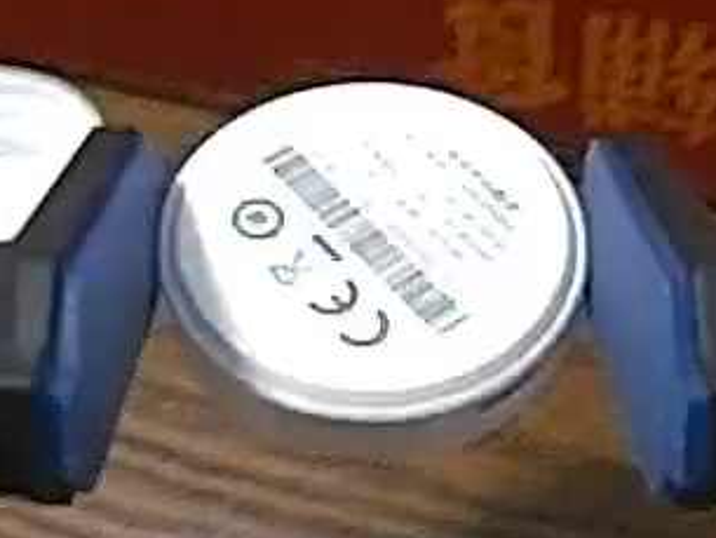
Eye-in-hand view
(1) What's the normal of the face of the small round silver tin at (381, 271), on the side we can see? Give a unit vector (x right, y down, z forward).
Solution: (0.05, -0.69, -0.72)
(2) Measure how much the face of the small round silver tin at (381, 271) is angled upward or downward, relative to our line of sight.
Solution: 43° up
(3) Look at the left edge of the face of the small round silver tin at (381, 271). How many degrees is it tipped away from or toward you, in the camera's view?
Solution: 5° toward
